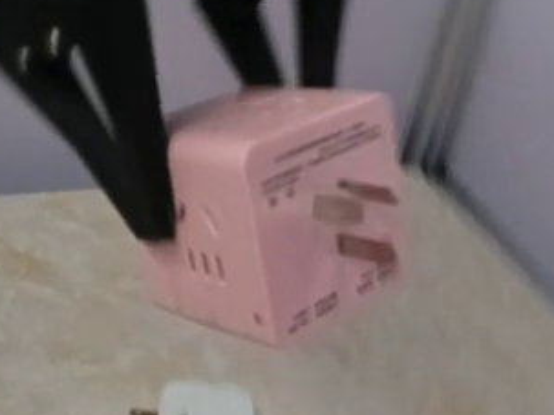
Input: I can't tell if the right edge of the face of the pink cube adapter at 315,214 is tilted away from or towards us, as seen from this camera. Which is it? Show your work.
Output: Normal (right, down, forward): [0.67, 0.11, -0.74]
Result: away
